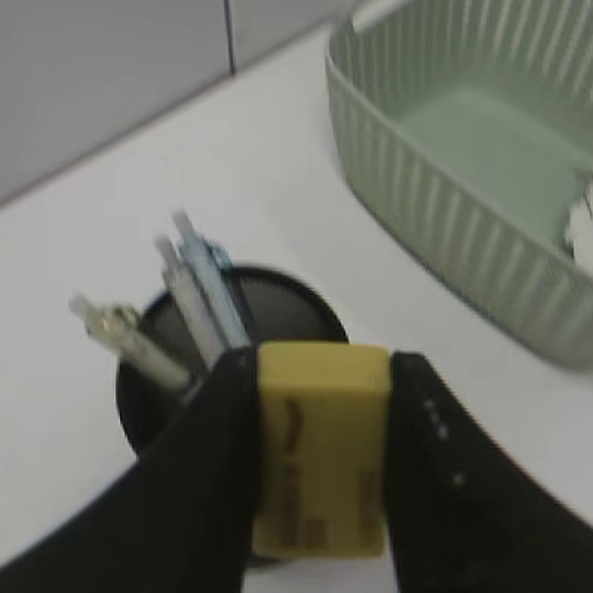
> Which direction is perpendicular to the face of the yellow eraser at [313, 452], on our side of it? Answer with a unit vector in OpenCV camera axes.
[0.05, 0.44, -0.90]
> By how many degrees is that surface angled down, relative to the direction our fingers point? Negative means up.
-1
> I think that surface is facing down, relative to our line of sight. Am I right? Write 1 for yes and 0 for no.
1
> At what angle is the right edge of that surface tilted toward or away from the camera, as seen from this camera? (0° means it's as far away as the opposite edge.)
5° away
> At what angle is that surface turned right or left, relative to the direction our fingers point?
4° right
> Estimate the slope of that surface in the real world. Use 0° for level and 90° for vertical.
56°
